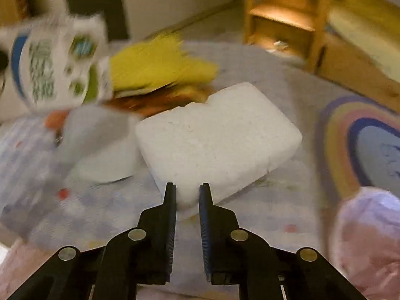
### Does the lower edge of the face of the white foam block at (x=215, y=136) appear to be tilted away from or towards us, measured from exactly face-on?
towards

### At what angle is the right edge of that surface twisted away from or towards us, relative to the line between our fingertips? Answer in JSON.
{"direction": "towards", "degrees": 2}

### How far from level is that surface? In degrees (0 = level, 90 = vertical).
6°

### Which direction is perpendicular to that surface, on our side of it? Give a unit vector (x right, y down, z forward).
(0.01, -0.58, -0.82)

